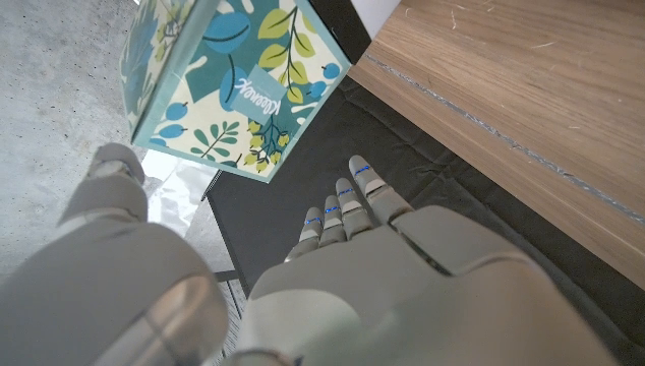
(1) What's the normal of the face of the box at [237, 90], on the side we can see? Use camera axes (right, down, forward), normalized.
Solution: [0.57, 0.67, -0.48]
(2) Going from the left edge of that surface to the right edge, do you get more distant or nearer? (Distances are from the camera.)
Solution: More distant.
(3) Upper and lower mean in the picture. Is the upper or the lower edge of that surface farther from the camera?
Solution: Lower.
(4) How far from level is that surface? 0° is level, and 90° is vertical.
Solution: 88 degrees.
